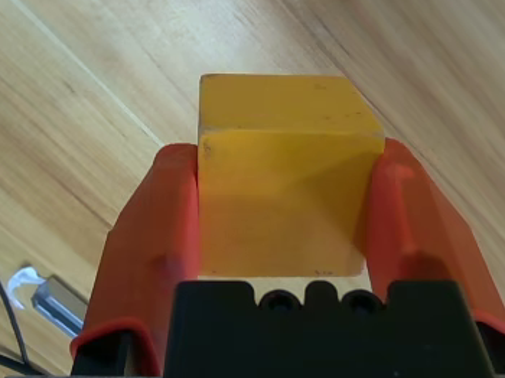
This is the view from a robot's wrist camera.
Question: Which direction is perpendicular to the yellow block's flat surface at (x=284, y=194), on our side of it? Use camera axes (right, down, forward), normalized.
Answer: [0.04, 0.56, -0.83]

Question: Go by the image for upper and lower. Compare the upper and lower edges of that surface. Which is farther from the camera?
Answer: Lower

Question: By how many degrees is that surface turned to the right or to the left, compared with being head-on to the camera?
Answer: Right by 6 deg

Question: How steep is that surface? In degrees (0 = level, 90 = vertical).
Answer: 6 deg

